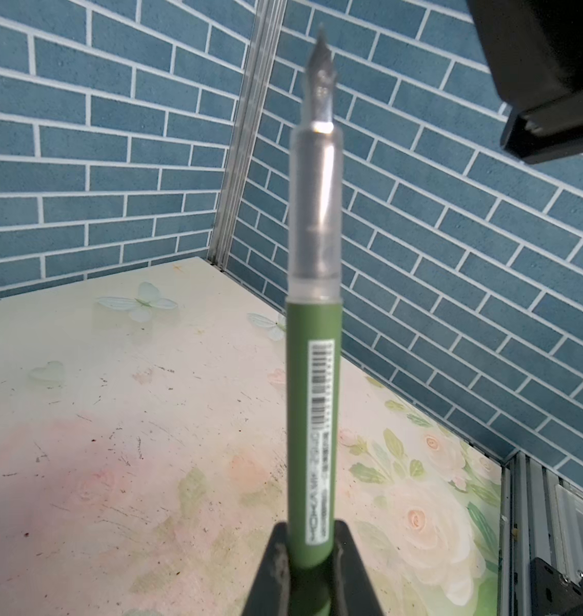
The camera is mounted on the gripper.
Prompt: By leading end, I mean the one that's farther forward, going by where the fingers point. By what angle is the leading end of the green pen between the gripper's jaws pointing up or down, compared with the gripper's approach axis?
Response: 75° up

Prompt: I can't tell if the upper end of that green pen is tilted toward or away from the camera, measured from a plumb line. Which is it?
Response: away

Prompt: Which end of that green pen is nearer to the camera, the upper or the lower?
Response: upper

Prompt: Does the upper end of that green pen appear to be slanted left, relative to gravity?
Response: yes

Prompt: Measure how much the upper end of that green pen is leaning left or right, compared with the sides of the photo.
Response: 1° right

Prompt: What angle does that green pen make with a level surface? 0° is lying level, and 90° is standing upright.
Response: 61°

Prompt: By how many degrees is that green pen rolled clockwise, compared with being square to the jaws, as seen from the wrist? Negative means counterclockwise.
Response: 1

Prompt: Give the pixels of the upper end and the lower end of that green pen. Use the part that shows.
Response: (x=318, y=33) and (x=309, y=570)

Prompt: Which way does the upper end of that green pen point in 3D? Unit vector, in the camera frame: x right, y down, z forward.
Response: x=0.01, y=-0.99, z=-0.12

